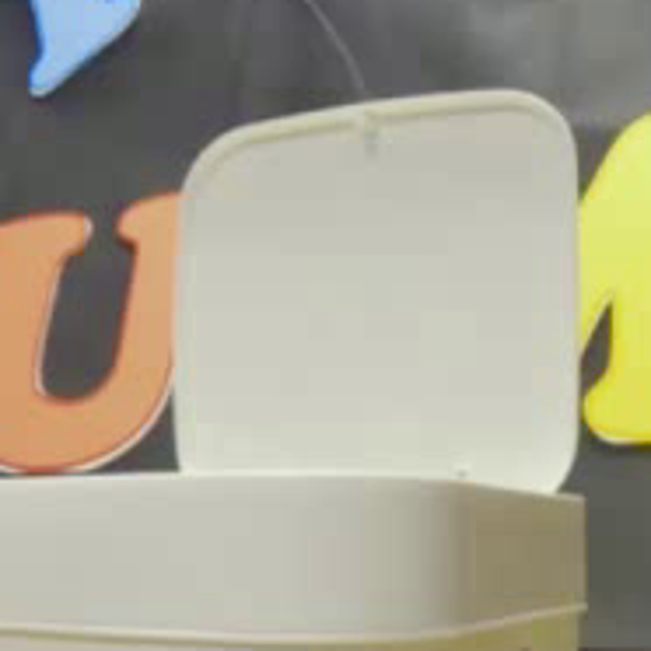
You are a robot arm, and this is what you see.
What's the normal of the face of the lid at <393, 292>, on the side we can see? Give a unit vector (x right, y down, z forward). (-0.48, -0.16, -0.86)
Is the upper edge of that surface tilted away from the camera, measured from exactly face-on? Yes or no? Yes
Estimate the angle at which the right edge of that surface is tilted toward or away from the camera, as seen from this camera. 26° toward the camera
